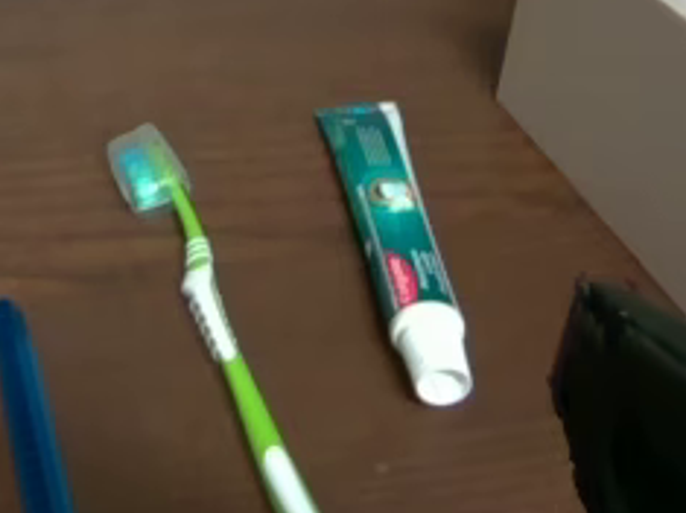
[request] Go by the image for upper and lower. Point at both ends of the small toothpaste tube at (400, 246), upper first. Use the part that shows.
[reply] (356, 101) and (448, 404)
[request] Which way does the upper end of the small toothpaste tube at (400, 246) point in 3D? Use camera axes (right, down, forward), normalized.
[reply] [-0.15, -0.72, 0.68]
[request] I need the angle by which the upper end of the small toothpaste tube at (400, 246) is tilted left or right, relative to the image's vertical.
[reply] left by 17 deg
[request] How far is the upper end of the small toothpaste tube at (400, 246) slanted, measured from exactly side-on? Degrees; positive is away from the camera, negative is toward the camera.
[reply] 44
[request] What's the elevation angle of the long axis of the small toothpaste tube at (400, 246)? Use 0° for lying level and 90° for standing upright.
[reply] 0 deg
